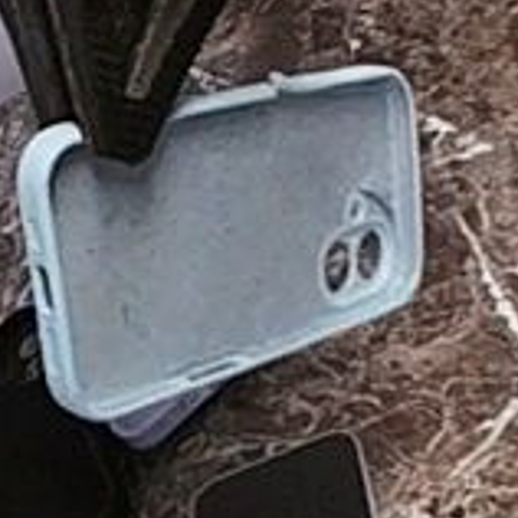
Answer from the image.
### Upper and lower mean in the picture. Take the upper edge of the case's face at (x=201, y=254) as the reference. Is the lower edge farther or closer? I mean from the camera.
Farther.

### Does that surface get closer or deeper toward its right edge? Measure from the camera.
Deeper.

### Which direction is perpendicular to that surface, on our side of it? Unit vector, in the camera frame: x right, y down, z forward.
(0.70, 0.15, -0.70)

